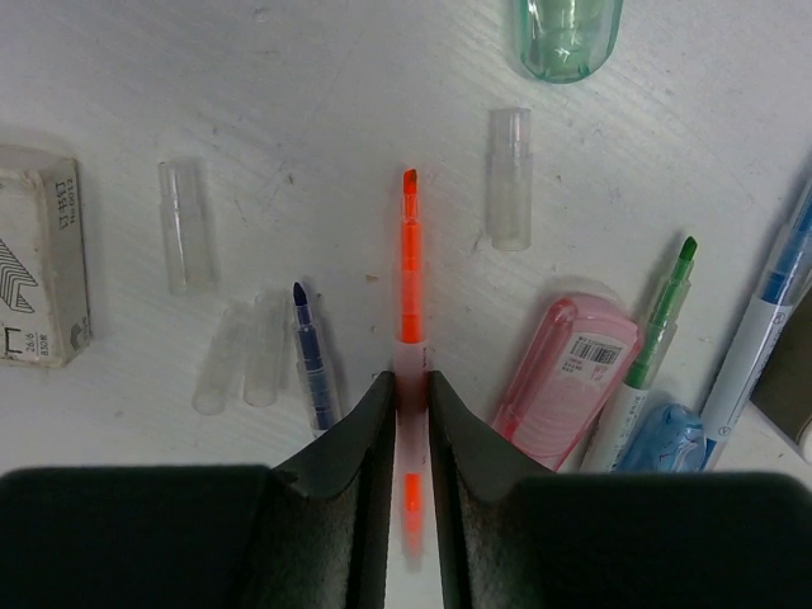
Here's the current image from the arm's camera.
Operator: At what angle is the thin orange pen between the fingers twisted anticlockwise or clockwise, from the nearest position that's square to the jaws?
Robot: 0°
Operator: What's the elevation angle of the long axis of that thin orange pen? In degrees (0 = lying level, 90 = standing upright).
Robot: 4°
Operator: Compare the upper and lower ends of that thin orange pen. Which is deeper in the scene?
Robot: lower
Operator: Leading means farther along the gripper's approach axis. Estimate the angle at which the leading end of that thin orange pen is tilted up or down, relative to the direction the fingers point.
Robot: 63° up
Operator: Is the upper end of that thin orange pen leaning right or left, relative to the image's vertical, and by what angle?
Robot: 0°
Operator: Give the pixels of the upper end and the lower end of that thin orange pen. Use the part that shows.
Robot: <411, 169> and <411, 560>
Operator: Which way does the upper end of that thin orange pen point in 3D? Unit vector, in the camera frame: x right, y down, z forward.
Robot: [-0.01, -0.93, -0.38]
